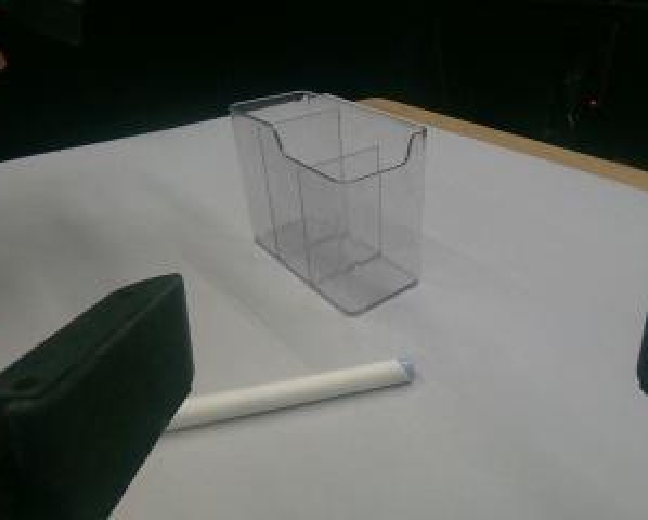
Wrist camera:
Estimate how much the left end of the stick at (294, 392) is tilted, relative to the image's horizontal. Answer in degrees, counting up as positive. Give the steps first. Ends: left (164, 418); right (413, 368)
Result: -11
